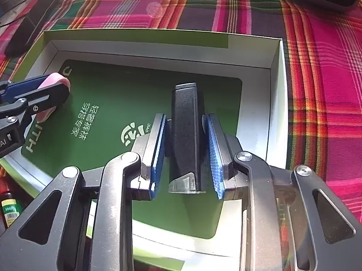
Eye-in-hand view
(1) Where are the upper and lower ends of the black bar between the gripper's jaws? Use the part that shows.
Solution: (x=189, y=82) and (x=187, y=193)
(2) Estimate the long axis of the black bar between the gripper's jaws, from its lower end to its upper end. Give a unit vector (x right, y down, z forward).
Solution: x=0.03, y=-0.95, z=0.31
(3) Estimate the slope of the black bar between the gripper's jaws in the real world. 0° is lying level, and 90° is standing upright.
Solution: 1°
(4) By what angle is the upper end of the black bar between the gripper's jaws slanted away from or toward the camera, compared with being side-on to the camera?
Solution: 19° away
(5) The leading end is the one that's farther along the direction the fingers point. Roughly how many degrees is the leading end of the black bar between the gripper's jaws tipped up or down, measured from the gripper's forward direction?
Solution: 38° up
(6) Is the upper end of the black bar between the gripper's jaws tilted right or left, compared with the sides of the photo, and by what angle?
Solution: 1° right
